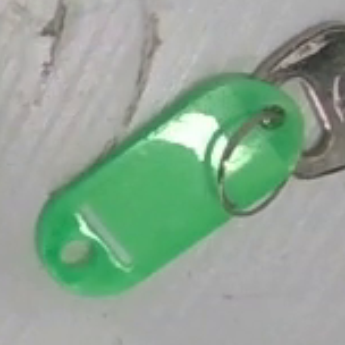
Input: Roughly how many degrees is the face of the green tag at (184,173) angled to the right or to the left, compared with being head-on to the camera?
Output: 17 degrees to the right.
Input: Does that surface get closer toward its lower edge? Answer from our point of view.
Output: No.
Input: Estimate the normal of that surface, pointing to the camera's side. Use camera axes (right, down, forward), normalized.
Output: (0.27, 0.25, -0.93)
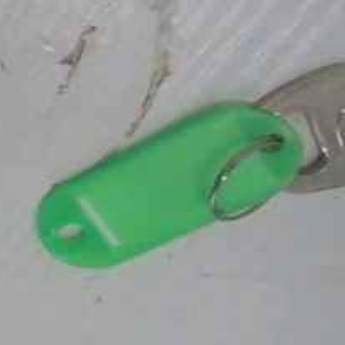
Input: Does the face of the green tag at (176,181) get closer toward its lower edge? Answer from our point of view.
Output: No.
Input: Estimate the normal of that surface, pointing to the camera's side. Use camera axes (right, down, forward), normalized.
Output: (0.29, 0.44, -0.85)
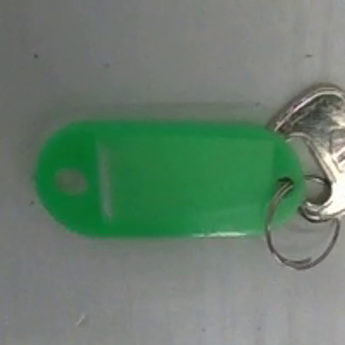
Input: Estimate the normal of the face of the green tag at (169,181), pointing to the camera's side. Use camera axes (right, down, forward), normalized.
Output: (0.06, 0.43, -0.90)
